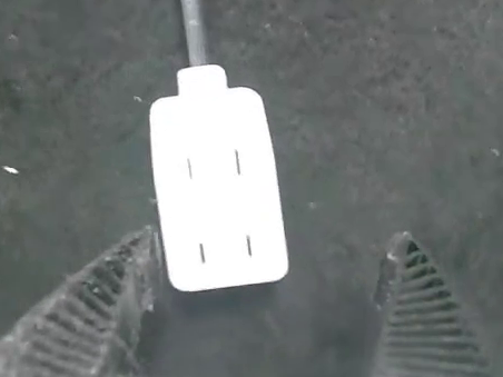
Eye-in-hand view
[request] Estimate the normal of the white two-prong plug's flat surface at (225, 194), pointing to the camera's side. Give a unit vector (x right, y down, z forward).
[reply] [0.08, -0.02, -1.00]
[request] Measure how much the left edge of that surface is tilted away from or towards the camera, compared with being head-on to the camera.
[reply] 2 deg towards
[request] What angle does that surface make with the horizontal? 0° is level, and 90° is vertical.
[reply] 6 deg
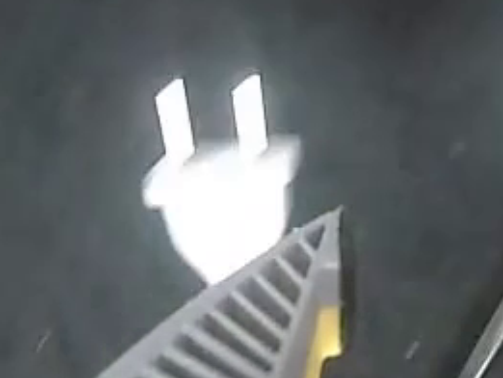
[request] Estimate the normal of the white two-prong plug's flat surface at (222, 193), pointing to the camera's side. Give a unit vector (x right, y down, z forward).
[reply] [-0.21, 0.32, -0.92]
